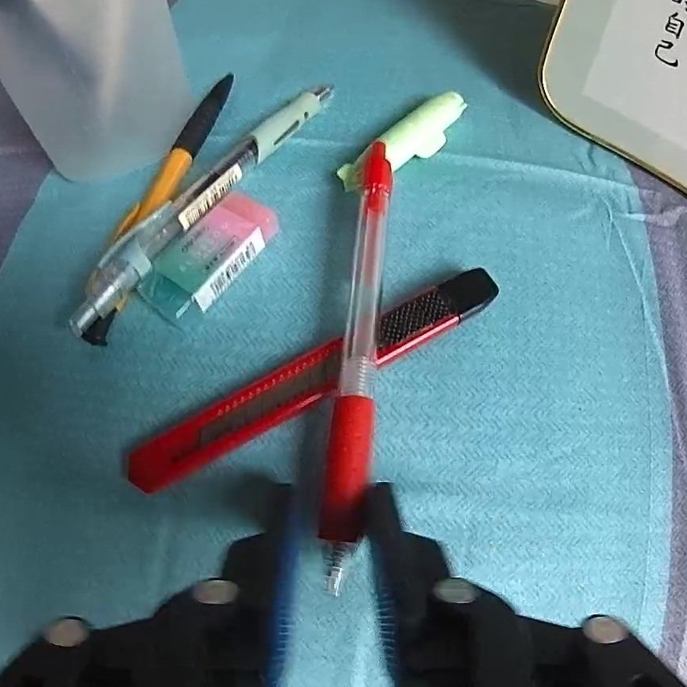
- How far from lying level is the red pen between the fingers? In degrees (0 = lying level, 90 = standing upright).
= 0 deg
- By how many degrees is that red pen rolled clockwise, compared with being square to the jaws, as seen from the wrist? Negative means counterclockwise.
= 8
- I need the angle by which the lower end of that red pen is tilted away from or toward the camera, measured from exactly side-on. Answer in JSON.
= {"direction": "toward", "degrees": 28}
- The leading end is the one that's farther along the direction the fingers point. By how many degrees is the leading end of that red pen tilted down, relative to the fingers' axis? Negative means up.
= -54
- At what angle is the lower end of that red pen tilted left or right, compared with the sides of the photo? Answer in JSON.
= {"direction": "left", "degrees": 6}
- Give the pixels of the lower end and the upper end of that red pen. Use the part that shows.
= (331, 593) and (380, 141)
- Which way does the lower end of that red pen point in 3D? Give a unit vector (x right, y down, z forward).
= x=-0.11, y=0.90, z=-0.41
